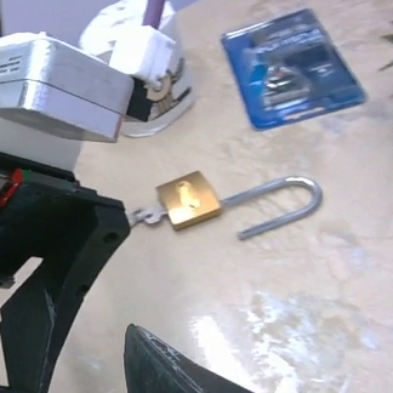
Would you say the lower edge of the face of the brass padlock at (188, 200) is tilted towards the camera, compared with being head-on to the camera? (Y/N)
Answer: Y
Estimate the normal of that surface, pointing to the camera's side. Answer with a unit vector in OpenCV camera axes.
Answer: x=-0.15, y=-0.66, z=-0.74
